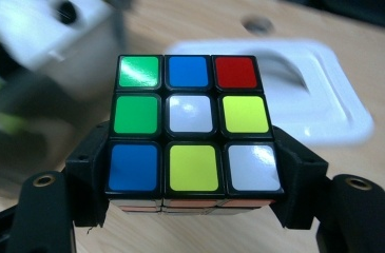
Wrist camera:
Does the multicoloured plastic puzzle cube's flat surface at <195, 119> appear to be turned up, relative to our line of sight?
Yes
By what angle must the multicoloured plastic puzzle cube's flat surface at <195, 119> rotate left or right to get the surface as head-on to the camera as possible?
Turn it left by 6°
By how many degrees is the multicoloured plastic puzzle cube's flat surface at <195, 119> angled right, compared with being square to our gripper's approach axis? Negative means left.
-4
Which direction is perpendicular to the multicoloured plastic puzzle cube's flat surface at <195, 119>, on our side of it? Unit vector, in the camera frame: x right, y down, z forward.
[0.09, -0.42, -0.90]
